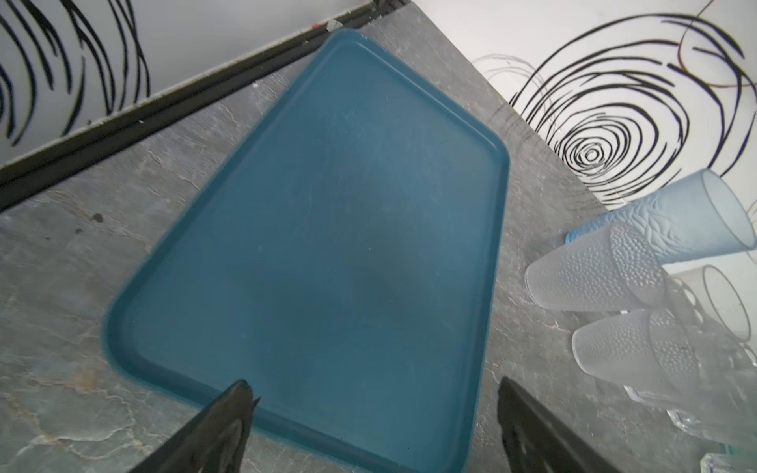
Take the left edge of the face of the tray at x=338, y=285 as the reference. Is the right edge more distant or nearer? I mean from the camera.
more distant
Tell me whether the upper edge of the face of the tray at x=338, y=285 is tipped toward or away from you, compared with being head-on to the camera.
away
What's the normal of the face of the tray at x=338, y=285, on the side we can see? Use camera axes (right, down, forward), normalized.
(0.39, -0.35, -0.85)
